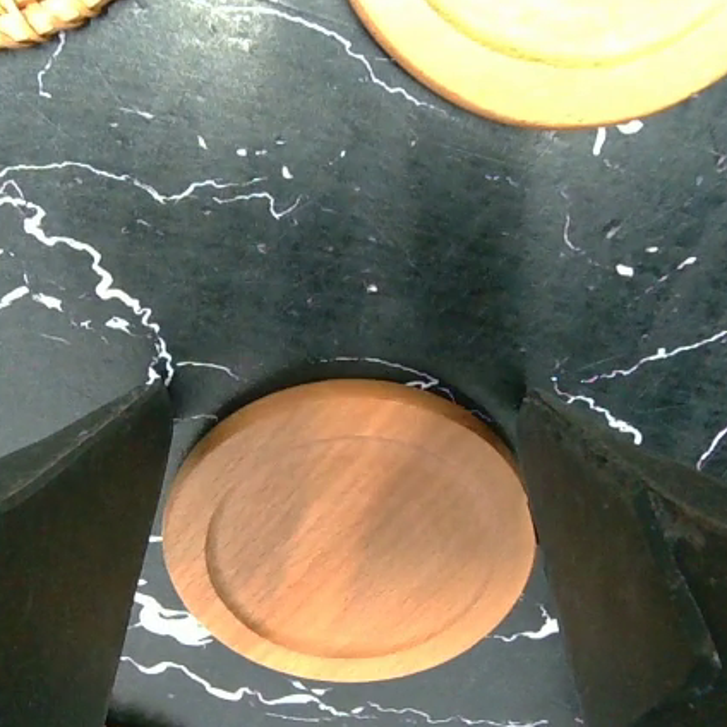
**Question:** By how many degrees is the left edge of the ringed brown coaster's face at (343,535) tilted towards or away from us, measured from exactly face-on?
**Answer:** 0 degrees

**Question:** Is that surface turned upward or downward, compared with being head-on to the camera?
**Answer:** downward

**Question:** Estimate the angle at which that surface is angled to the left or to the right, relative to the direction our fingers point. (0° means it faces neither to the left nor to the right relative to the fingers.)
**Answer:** 1 degree to the right

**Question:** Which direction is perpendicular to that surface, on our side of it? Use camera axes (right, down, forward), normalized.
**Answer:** [0.02, 0.46, -0.89]

